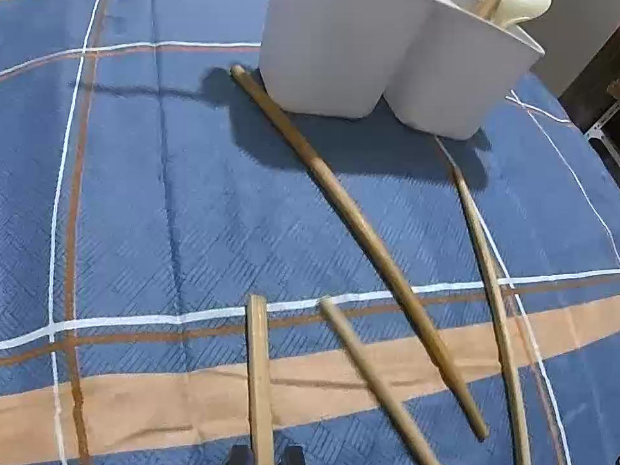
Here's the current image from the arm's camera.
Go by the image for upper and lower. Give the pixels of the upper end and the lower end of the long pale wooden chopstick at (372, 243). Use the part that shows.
(232, 66) and (483, 439)
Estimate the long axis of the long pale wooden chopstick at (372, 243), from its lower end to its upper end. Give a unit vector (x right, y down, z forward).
x=-0.50, y=-0.78, z=0.37
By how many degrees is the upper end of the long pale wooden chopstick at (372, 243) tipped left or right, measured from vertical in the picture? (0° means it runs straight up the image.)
34° left
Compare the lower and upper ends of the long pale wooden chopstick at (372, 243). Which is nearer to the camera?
the lower end
